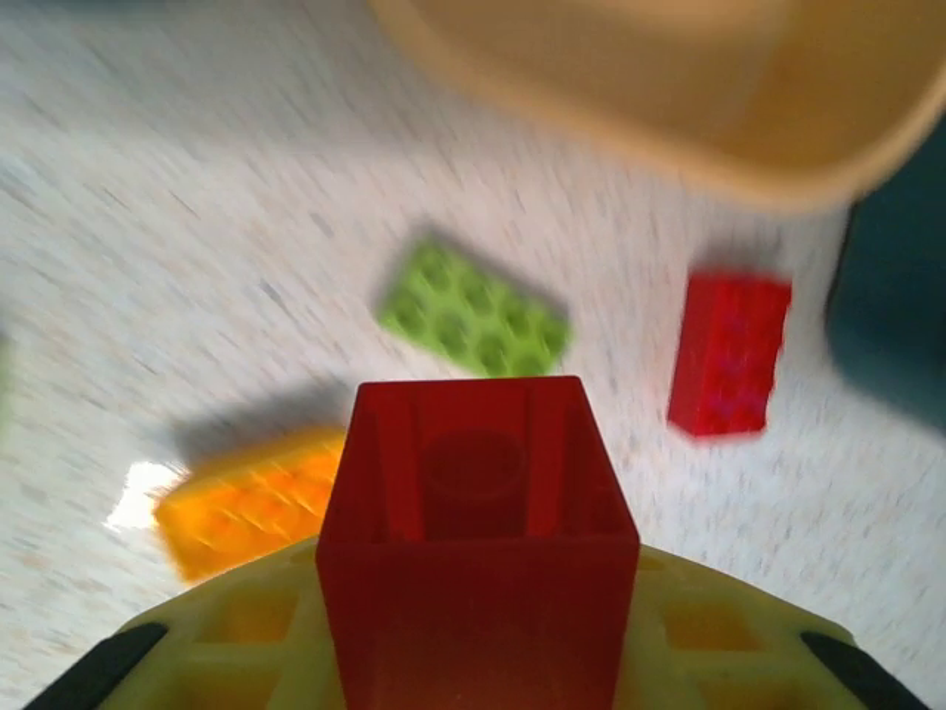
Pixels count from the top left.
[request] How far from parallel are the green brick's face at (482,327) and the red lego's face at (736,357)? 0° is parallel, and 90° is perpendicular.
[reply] 7 degrees
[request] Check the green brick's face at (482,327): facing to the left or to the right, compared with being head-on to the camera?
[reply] Right
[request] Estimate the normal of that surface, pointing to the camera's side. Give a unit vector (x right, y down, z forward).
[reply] x=0.25, y=0.26, z=-0.93
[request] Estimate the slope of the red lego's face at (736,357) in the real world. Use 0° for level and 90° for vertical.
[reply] 9 degrees
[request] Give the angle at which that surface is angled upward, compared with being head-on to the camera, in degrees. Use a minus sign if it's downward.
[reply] -18
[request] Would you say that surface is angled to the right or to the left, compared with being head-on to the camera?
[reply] Right
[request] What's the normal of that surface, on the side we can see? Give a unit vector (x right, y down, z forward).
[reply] x=0.12, y=0.26, z=-0.96
